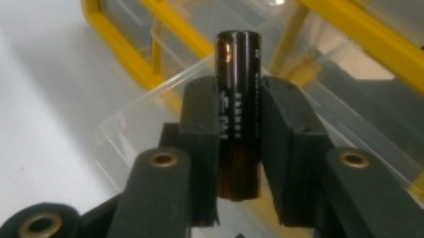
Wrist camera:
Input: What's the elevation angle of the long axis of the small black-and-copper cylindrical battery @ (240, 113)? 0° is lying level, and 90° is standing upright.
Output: 38°.
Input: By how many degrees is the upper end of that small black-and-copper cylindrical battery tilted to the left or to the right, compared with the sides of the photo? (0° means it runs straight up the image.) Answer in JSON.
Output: {"direction": "left", "degrees": 2}
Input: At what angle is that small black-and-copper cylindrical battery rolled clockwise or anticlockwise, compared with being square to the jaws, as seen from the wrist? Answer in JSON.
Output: {"direction": "anticlockwise", "degrees": 3}
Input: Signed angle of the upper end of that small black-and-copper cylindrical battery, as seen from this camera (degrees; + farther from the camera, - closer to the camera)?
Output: -5
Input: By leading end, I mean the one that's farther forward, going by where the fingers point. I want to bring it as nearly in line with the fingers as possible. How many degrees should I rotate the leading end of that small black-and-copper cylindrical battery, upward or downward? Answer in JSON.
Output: {"turn": "down", "degrees": 71}
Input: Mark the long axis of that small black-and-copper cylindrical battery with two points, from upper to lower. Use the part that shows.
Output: (236, 30) and (243, 200)
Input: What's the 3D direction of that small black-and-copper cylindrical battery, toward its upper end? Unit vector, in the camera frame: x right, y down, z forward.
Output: x=-0.04, y=-0.99, z=-0.10
